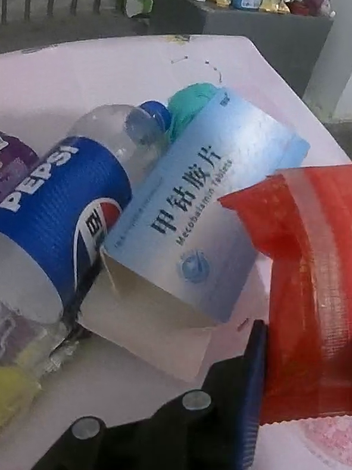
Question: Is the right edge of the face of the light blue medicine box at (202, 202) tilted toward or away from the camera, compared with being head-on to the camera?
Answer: Away.

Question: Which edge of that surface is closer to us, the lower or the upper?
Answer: Lower.

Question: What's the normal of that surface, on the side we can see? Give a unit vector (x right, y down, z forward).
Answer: (0.21, -0.32, -0.92)

